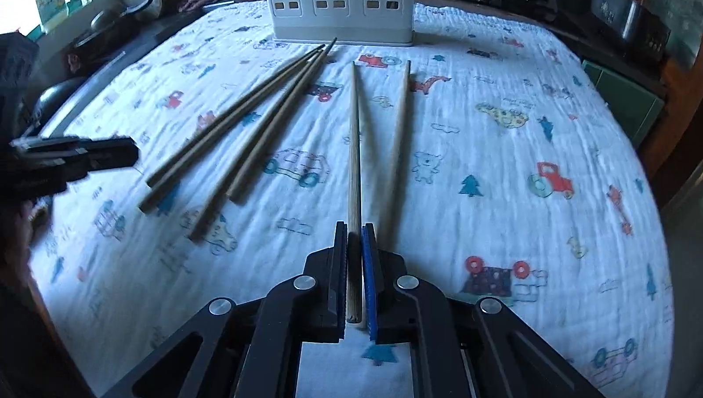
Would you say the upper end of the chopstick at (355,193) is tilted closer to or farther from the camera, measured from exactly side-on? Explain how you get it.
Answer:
Ends: upper (353,62); lower (355,323)
Axis, lower to upper (right, down, forward): x=0.00, y=-0.78, z=0.63
Result: farther from the camera
